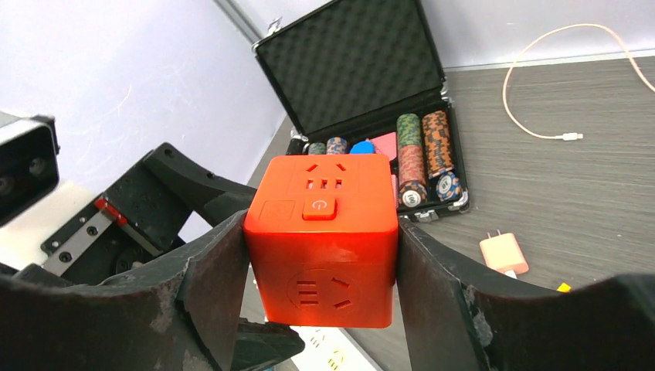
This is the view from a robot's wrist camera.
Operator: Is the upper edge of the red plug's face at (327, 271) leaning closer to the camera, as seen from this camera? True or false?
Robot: true
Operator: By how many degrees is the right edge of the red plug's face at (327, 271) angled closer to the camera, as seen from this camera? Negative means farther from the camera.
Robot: 7
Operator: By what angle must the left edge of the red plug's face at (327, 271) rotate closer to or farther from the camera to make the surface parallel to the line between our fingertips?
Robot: turn it closer to the camera by 4°
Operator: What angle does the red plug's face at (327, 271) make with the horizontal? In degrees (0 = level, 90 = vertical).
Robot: 67°
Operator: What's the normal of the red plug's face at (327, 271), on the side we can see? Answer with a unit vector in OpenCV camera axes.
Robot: x=-0.08, y=0.51, z=-0.86
